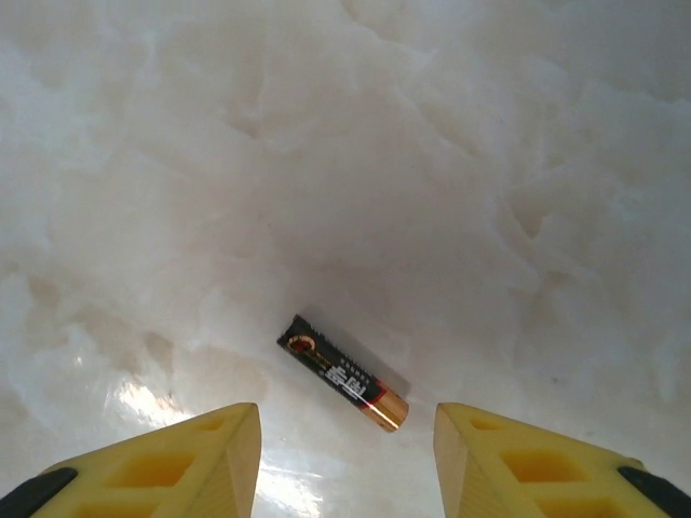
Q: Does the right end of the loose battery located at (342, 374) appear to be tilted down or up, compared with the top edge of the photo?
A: Down.
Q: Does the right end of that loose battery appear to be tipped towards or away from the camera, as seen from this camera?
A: Away from the camera.
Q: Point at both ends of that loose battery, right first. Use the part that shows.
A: (404, 421) and (284, 329)
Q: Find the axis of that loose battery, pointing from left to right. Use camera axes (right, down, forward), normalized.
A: x=0.77, y=0.63, z=0.10
